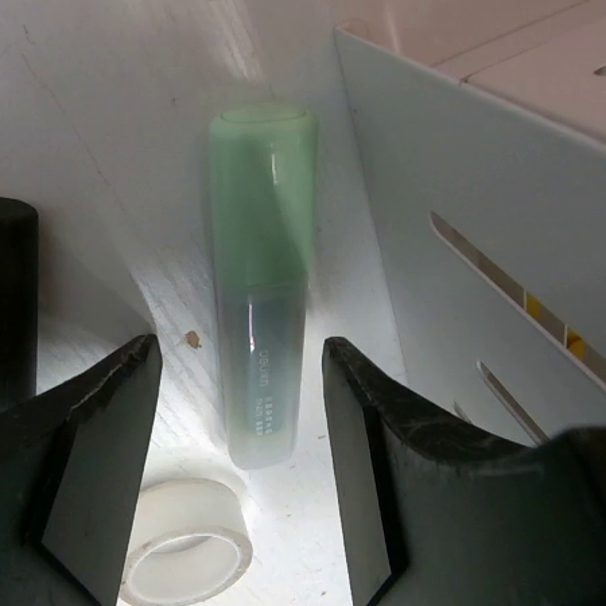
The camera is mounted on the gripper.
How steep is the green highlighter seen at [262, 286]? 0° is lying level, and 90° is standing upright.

9°

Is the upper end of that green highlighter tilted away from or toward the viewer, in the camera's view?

toward

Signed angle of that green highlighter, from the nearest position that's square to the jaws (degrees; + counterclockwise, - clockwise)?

-2

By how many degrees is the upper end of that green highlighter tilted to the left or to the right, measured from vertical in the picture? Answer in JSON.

{"direction": "right", "degrees": 3}

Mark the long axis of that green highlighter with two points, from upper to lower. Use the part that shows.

[271, 104] and [254, 468]

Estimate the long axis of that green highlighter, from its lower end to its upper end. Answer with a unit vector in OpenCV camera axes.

(0.08, -0.72, -0.69)

